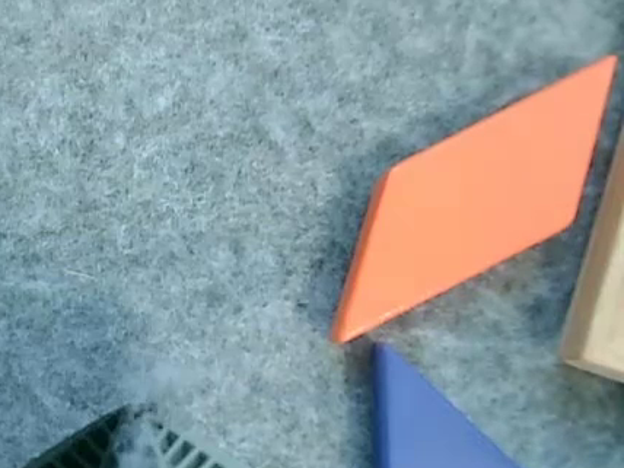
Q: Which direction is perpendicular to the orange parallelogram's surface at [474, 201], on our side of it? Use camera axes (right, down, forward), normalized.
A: x=0.20, y=-0.18, z=-0.96
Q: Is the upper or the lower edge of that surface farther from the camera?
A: upper
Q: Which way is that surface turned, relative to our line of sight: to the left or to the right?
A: right
